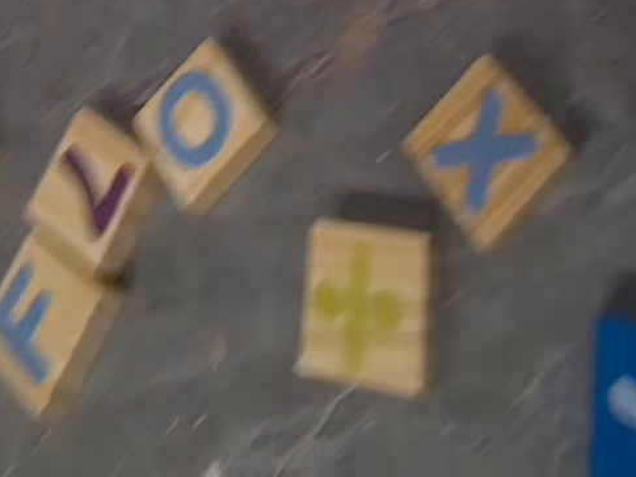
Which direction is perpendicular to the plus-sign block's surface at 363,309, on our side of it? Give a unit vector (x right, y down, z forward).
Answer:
(-0.36, -0.06, -0.93)
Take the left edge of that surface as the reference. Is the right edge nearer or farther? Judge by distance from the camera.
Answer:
Nearer
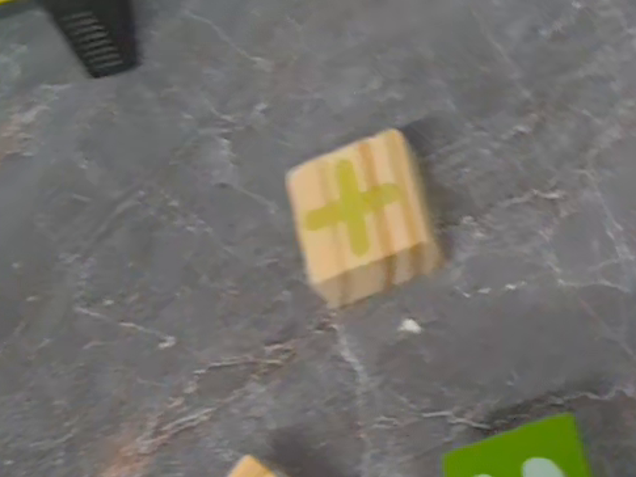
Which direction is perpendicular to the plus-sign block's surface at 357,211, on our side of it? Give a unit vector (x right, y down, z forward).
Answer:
(-0.41, -0.42, -0.81)
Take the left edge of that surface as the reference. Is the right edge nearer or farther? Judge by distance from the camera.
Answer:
Nearer
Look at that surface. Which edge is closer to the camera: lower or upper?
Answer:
The lower edge
